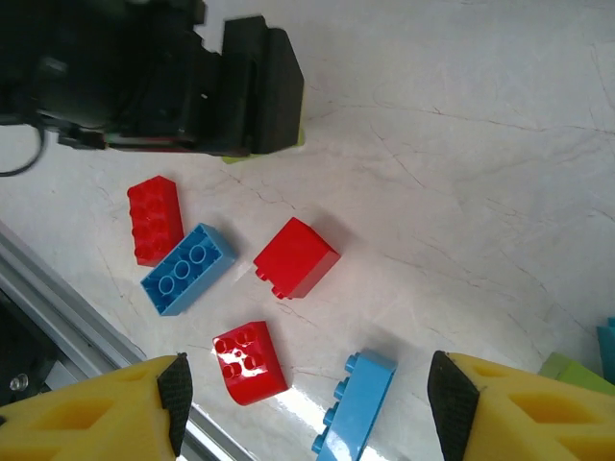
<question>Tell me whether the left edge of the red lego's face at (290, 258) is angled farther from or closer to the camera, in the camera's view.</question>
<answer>Farther</answer>
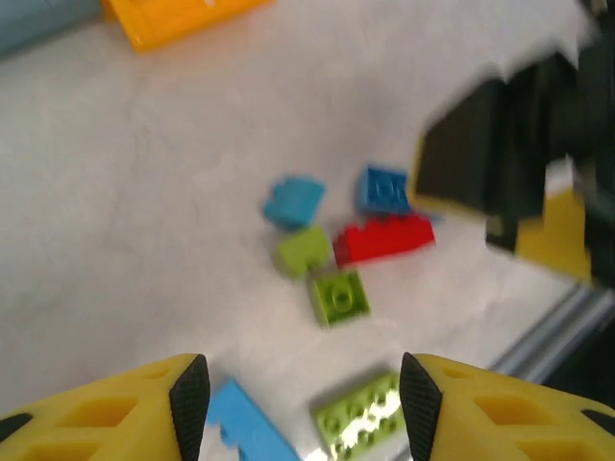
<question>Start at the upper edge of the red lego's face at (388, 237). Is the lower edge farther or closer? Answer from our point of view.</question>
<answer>Closer</answer>
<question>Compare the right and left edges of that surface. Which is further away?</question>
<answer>Right</answer>
